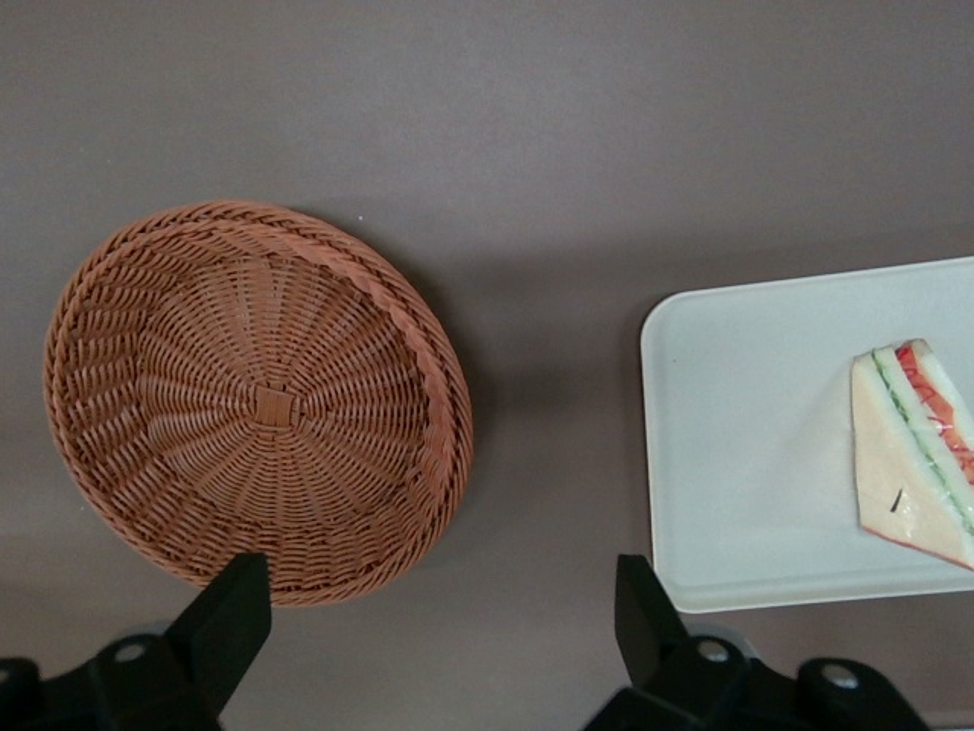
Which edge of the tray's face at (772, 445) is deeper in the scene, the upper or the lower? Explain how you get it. Normal (right, down, forward): (-0.06, 0.29, -0.95)
Result: the lower edge
